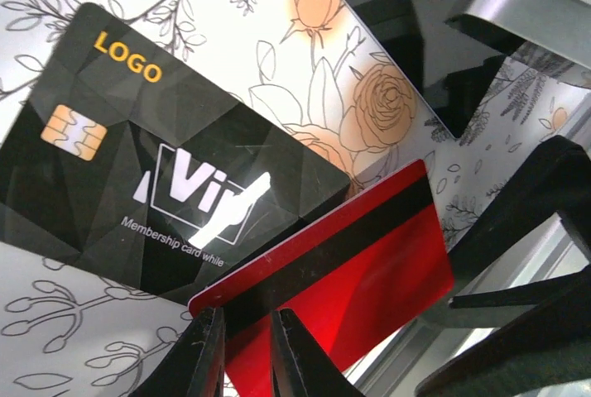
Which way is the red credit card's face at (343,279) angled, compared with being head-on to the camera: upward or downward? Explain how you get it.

Normal (right, down, forward): [0.49, 0.15, -0.86]
Result: downward

